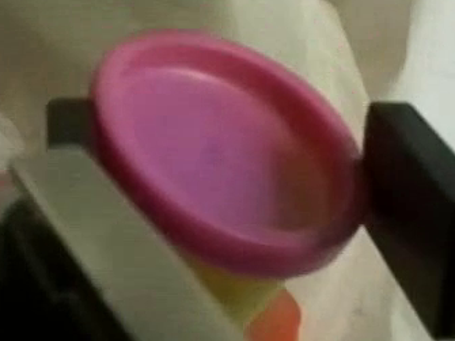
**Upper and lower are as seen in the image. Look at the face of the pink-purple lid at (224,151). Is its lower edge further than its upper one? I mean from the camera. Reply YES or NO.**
NO

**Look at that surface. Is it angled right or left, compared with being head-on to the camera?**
right

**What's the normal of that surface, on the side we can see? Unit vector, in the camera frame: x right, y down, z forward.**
[0.43, -0.66, -0.62]

